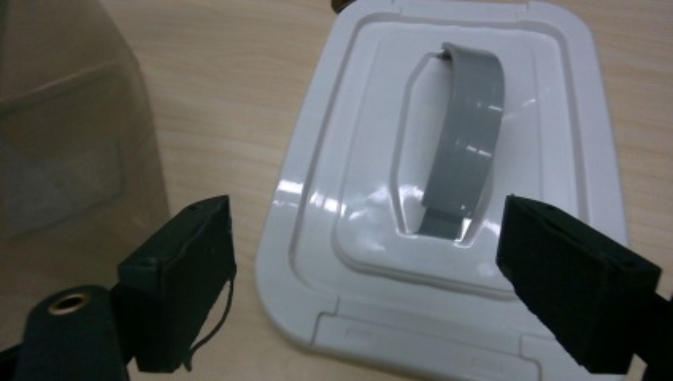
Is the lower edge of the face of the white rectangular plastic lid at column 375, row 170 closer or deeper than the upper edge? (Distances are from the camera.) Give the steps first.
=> Normal (right, down, forward): (-0.09, -0.46, -0.88)
Result: Closer
